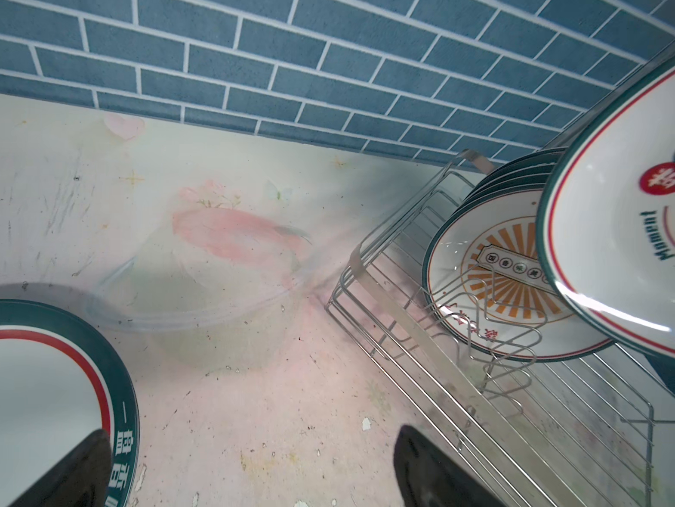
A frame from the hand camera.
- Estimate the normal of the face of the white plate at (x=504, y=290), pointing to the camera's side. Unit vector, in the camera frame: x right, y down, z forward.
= x=-0.24, y=0.25, z=-0.94
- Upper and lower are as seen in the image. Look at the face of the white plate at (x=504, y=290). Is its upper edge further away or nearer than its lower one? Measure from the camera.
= nearer
